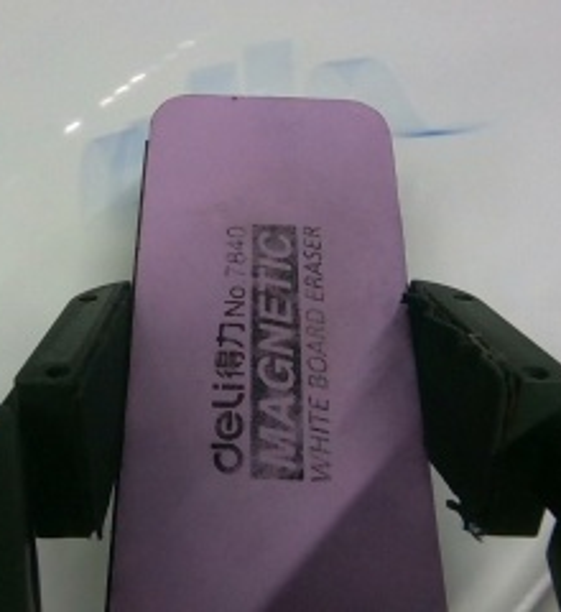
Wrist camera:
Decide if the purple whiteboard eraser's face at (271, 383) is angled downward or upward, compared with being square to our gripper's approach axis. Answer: Up.
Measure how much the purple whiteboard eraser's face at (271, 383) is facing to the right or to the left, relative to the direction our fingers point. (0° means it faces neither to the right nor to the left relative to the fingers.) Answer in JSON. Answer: {"direction": "right", "degrees": 1}
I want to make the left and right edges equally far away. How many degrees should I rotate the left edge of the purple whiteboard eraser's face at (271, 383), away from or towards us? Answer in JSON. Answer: {"turn": "away", "degrees": 7}
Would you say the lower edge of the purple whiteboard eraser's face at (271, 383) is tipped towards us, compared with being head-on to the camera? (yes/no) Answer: Yes.
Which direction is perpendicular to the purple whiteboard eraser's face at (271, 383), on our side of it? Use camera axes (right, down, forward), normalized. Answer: x=0.12, y=-0.38, z=-0.92
